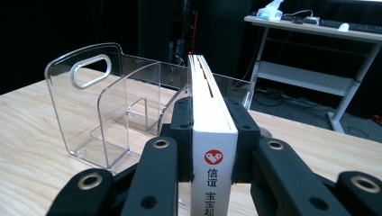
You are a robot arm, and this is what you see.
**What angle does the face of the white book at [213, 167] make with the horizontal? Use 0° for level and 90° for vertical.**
82°

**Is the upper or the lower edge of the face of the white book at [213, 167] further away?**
Lower

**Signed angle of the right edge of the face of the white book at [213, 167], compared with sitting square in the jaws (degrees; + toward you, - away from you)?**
0

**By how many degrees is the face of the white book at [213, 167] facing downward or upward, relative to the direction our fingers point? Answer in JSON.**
{"direction": "down", "degrees": 5}

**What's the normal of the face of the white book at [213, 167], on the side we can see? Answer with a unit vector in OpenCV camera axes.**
(0.00, 0.39, -0.92)

